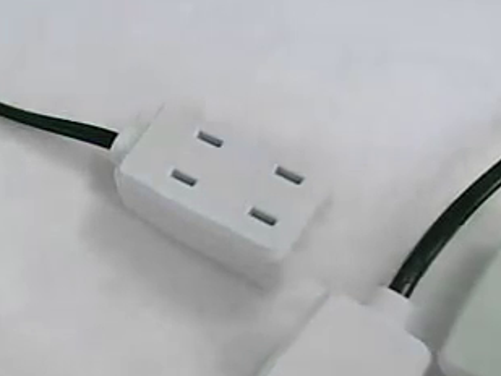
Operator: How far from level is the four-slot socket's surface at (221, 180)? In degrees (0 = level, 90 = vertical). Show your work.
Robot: Normal (right, down, forward): (0.03, -0.50, -0.87)
Up: (0.04, -0.39, -0.92)
Result: 7°
